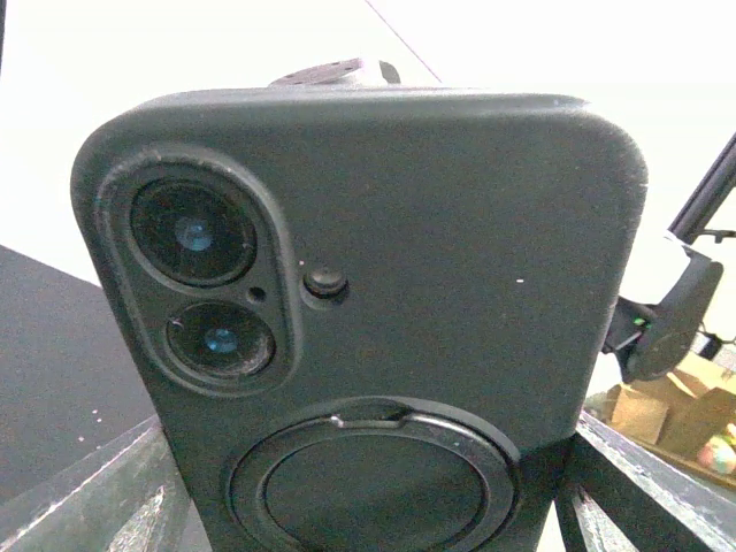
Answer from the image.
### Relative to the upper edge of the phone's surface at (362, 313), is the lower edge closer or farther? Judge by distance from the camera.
Farther.

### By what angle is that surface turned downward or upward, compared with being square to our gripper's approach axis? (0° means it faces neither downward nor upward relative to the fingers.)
2° down.

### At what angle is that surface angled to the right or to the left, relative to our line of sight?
2° right.

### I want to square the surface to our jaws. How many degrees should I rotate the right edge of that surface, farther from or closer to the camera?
Turn it 3° closer to the camera.

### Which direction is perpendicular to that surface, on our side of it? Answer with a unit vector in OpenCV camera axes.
[0.04, 0.46, -0.89]

